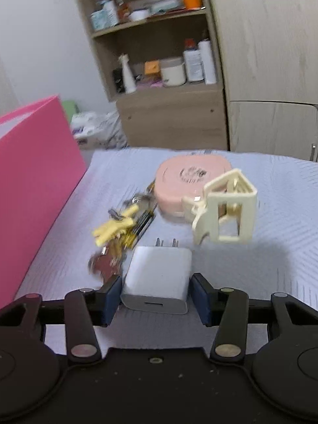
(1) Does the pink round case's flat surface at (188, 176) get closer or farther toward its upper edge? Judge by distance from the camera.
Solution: farther
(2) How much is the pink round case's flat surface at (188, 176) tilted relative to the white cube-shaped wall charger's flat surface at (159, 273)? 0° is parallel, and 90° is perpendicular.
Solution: 11°
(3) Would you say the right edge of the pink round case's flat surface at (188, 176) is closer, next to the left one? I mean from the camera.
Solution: yes
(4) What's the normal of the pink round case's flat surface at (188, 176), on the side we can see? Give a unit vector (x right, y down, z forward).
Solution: x=-0.30, y=-0.63, z=-0.72
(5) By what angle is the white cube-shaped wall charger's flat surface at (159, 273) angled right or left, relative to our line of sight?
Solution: left by 8°
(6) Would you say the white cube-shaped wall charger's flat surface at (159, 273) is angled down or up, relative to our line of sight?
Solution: up
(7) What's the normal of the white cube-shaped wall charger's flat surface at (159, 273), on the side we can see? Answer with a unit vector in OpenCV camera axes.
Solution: x=-0.12, y=-0.71, z=-0.70
